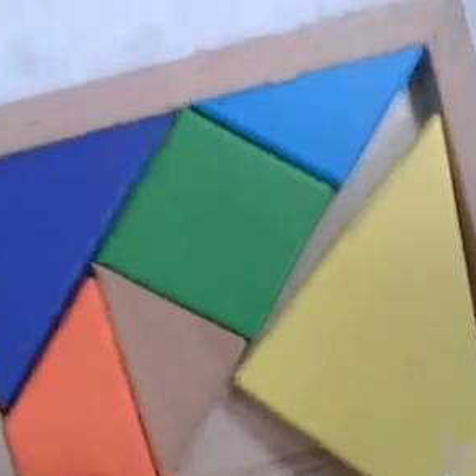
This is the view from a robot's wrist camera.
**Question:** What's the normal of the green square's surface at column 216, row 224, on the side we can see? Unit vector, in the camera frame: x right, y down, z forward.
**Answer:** (0.11, -0.21, -0.97)

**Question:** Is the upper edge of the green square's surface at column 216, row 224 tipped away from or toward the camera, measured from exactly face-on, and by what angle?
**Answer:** 13 deg away

